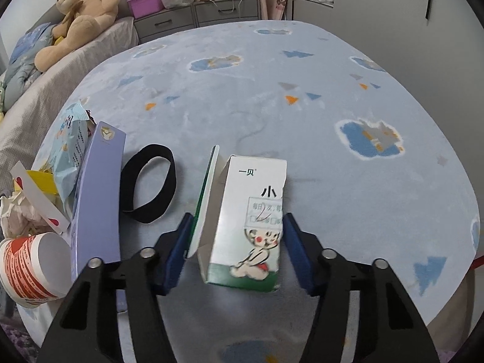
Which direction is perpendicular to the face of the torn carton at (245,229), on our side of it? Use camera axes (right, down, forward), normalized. x=-0.01, y=-0.43, z=-0.90
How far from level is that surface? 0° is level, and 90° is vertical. 5°.
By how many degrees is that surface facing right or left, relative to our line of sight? 1° right.
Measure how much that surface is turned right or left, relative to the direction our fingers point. 2° left.
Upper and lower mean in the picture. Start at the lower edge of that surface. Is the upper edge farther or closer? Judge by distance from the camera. Farther.
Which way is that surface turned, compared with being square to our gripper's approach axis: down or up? Up.
